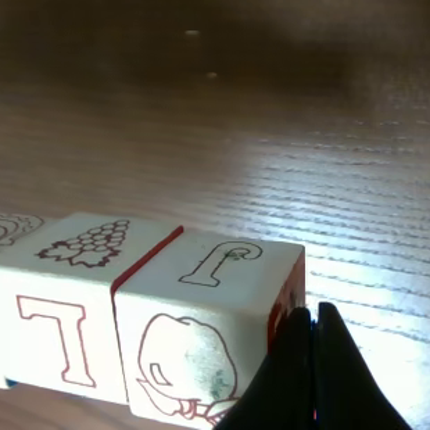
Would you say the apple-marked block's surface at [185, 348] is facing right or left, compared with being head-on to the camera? Left
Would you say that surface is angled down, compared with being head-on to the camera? Yes
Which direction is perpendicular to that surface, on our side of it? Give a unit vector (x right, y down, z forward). (-0.38, 0.34, -0.86)
